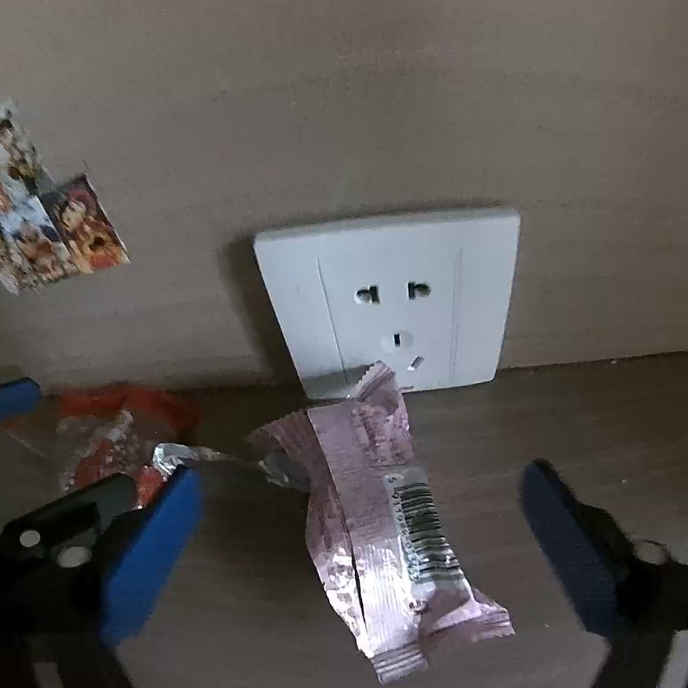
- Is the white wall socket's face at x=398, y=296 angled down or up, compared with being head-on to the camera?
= Down
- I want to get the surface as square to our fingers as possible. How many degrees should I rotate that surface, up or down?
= Turn it 31° up
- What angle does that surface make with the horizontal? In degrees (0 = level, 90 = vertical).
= 87°
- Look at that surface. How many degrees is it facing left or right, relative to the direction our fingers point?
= 1° right
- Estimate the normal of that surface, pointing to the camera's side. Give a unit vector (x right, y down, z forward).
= [-0.01, 0.70, -0.72]
